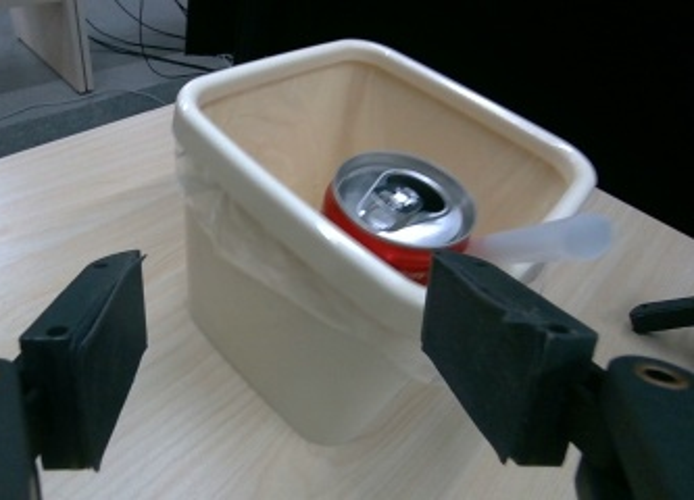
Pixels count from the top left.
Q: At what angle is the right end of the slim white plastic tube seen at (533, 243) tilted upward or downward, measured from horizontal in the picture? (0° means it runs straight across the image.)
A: 7 degrees upward
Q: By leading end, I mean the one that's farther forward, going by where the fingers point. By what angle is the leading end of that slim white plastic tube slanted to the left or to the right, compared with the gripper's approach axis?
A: 1 degree to the left
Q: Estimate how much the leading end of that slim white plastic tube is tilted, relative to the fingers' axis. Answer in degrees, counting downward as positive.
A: 21
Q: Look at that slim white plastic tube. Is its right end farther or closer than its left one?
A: closer
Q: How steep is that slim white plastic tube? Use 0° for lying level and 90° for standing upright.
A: 51 degrees
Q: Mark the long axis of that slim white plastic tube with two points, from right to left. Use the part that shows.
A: (612, 233) and (466, 252)
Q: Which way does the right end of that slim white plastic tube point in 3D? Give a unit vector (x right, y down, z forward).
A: x=0.22, y=-0.07, z=-0.97
